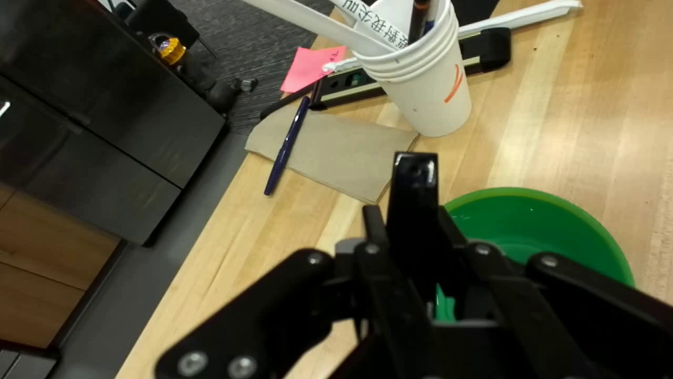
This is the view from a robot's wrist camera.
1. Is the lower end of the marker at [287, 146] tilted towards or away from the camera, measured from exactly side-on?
towards
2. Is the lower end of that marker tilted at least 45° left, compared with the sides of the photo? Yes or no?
no
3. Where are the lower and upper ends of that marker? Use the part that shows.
[266, 195] and [307, 97]
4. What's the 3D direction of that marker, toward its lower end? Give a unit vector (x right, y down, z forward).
[-0.31, 0.89, -0.32]
